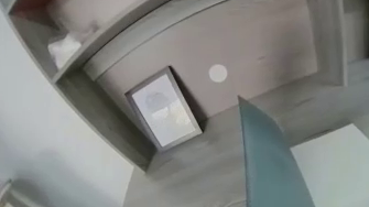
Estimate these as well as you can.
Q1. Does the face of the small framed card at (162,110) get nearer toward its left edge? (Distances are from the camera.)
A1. No.

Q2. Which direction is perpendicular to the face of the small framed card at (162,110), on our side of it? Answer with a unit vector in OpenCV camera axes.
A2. x=-0.26, y=0.14, z=-0.95

